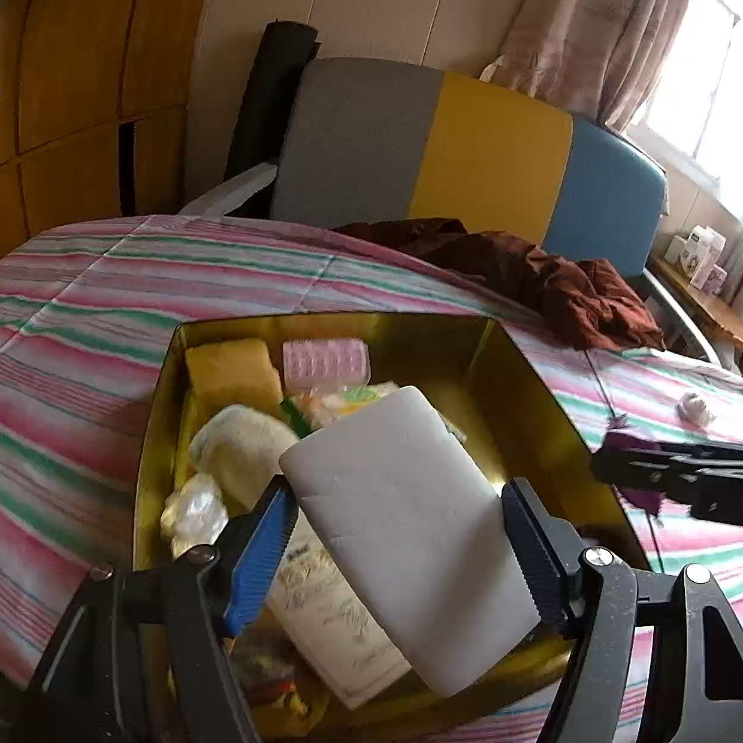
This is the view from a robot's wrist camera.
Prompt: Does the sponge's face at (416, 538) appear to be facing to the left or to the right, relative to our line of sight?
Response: right

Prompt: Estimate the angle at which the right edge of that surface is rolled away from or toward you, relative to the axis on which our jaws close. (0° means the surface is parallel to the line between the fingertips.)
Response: 8 degrees away

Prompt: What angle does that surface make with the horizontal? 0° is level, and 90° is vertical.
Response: 17 degrees

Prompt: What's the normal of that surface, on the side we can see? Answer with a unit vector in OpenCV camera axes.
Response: x=0.09, y=-0.50, z=-0.86

